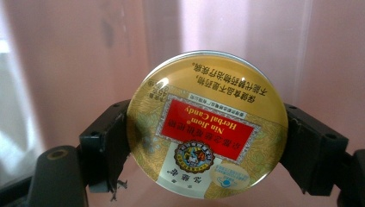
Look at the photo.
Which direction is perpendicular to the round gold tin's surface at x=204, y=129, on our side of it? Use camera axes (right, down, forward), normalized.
(-0.11, 0.29, -0.95)
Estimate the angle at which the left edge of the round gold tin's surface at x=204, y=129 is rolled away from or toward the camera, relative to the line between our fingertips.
Away from the camera by 7°
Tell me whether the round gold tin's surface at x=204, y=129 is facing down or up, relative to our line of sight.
Down
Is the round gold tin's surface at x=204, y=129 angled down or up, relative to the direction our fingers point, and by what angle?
0°
